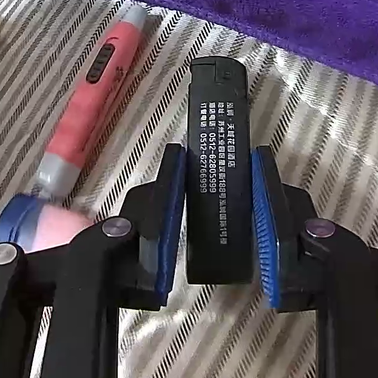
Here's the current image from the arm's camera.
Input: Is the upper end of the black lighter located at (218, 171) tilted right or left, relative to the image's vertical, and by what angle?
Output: 0°
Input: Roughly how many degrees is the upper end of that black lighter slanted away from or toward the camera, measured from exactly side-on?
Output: 13° away
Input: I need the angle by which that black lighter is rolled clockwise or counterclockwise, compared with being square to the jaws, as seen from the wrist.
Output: 0°
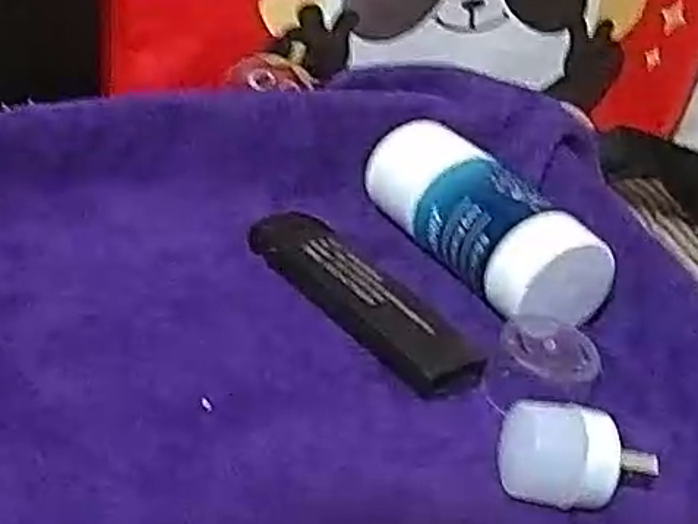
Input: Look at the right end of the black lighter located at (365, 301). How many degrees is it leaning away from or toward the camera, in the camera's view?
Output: 37° toward
